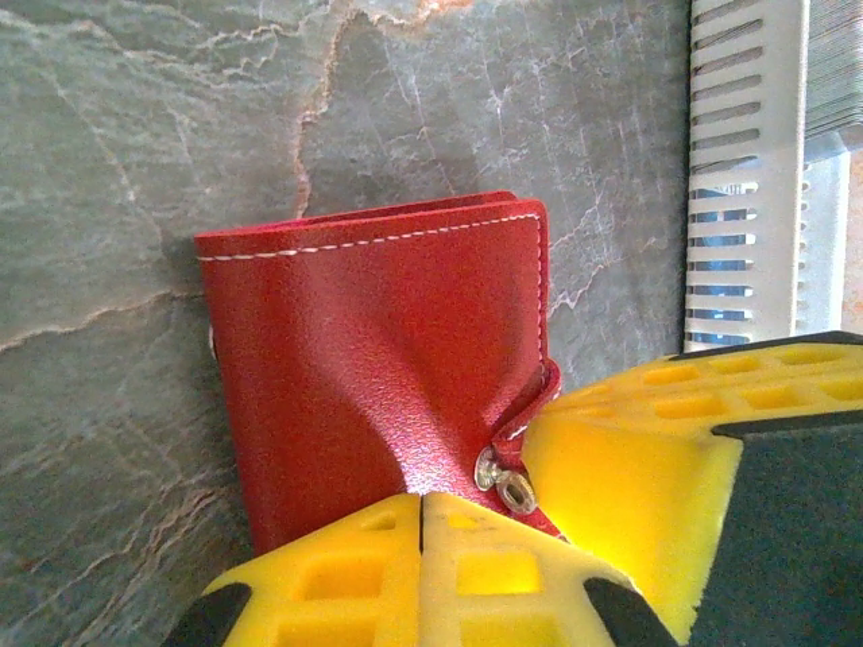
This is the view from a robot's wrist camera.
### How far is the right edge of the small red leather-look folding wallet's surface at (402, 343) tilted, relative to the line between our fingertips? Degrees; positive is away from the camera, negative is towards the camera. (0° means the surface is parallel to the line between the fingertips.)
44

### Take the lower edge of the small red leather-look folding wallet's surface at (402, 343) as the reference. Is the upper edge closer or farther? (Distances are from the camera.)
closer

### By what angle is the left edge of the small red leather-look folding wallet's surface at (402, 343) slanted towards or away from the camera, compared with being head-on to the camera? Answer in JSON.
{"direction": "towards", "degrees": 41}

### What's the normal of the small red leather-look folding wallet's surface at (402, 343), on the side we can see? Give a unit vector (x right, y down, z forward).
[0.69, 0.12, -0.72]

